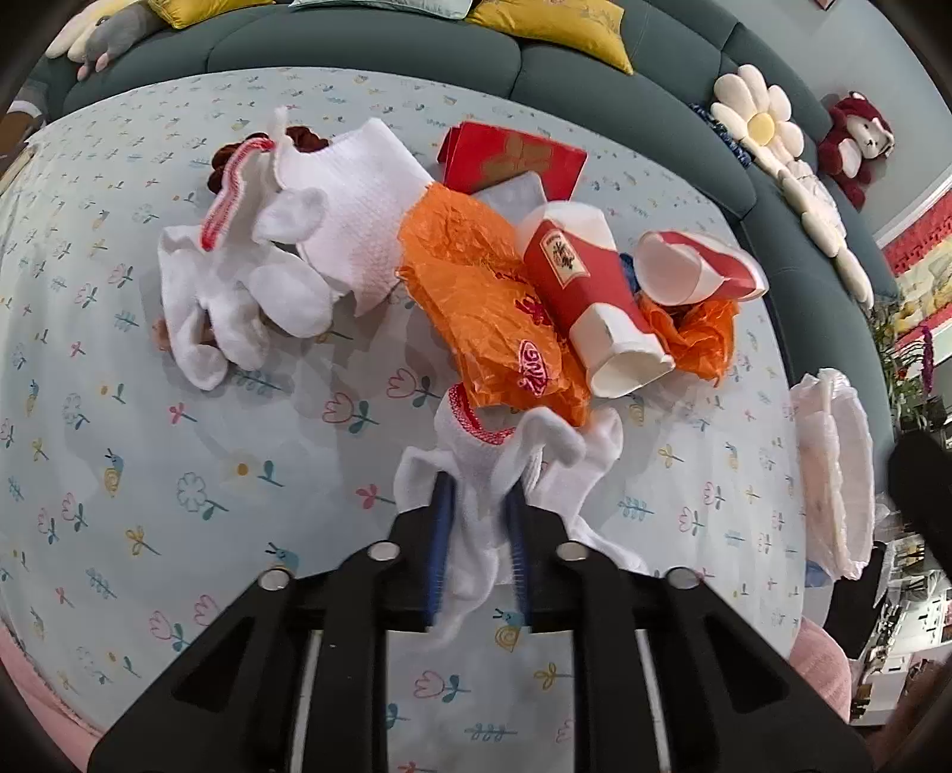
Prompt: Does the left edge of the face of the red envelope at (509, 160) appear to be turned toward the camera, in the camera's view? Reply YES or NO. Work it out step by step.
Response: Normal (right, down, forward): (0.23, 0.65, -0.72)
Result: YES

